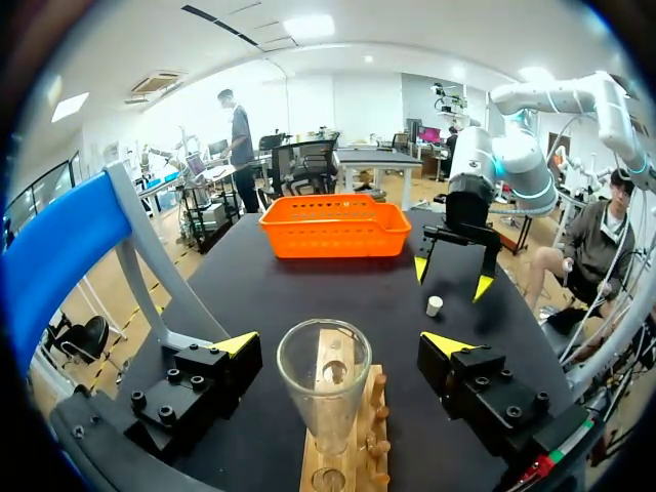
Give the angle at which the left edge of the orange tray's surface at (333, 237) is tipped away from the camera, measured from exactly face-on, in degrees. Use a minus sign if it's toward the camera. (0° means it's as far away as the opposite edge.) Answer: 2
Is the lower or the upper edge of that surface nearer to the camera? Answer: Upper.
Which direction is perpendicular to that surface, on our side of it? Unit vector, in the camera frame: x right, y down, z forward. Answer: [-0.05, 0.66, -0.75]
